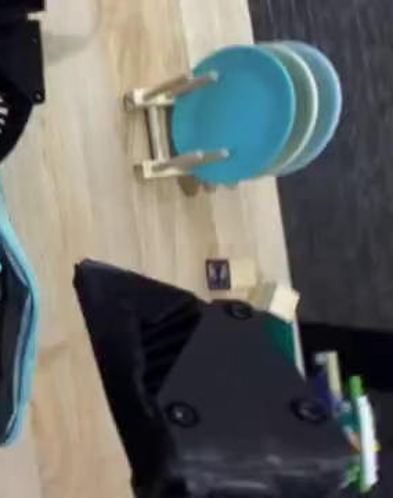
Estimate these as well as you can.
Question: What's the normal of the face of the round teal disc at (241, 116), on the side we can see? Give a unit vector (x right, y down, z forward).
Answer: x=-0.63, y=0.09, z=-0.77

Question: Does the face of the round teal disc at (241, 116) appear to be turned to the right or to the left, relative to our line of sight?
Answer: left

